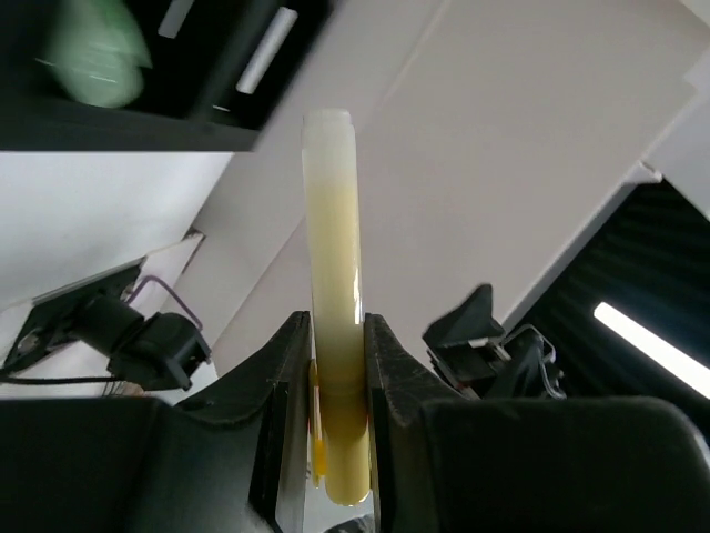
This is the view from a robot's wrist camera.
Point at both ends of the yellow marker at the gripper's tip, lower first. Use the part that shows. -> (348,505) and (329,110)
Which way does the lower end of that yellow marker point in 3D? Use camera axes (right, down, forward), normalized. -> x=0.04, y=0.98, z=0.19
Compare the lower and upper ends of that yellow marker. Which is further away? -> Lower.
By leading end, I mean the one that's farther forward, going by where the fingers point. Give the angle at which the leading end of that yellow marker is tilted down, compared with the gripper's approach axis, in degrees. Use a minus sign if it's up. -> -51
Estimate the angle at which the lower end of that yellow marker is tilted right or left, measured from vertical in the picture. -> Right by 3°.
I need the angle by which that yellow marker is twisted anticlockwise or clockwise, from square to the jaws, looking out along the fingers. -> Anticlockwise by 2°.
